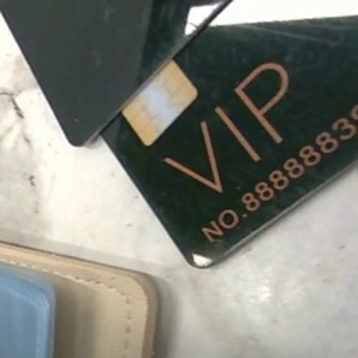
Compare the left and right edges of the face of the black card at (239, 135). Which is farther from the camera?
the left edge
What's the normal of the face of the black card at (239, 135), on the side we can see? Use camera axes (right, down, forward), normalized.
(-0.55, 0.03, -0.84)
